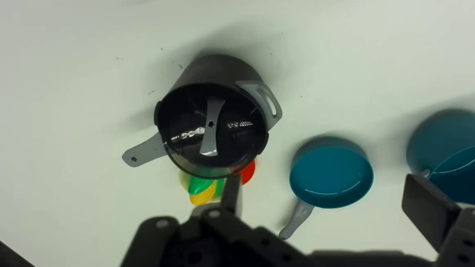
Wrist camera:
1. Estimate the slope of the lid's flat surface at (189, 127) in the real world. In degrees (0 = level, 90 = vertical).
6°
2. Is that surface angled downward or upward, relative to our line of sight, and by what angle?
27° downward
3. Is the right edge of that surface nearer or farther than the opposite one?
nearer
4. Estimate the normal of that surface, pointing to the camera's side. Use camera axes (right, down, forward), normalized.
(-0.10, 0.46, -0.88)
